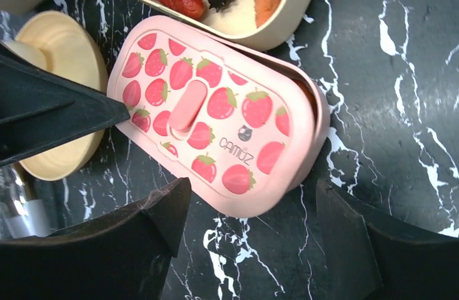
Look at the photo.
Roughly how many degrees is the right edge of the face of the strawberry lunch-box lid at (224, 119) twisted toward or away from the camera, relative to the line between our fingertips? Toward the camera by 24 deg.
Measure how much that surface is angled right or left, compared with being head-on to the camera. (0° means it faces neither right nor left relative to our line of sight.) Left by 32 deg.
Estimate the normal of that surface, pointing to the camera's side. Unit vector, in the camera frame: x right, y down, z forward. (-0.52, -0.03, -0.86)
